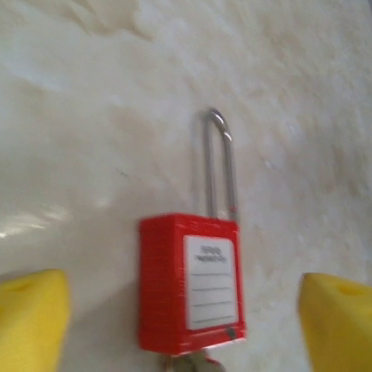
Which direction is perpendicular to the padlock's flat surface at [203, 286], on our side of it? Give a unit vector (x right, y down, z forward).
x=0.71, y=-0.19, z=-0.68
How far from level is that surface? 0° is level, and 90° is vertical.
2°.
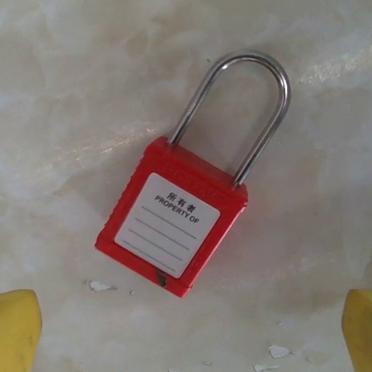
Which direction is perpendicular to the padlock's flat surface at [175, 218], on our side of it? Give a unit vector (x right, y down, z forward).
x=-0.14, y=0.27, z=-0.95
